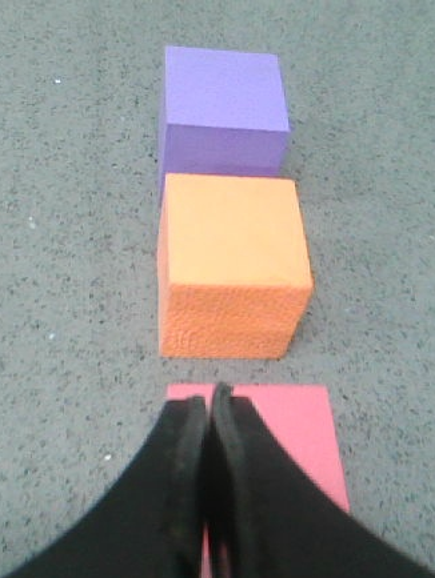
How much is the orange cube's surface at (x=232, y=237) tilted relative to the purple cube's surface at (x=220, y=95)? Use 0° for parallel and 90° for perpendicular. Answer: 0 deg
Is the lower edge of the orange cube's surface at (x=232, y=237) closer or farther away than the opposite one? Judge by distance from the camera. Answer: Closer
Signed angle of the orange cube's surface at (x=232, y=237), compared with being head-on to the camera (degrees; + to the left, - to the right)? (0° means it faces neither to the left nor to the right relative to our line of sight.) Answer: -10
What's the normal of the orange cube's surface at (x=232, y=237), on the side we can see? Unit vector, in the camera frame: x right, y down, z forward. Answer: (0.12, -0.57, -0.81)
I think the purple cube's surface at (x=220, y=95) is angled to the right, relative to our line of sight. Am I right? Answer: Yes
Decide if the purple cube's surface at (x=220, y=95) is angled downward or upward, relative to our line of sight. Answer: Upward
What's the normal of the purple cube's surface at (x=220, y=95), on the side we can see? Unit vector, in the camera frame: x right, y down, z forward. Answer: (0.13, -0.57, -0.81)
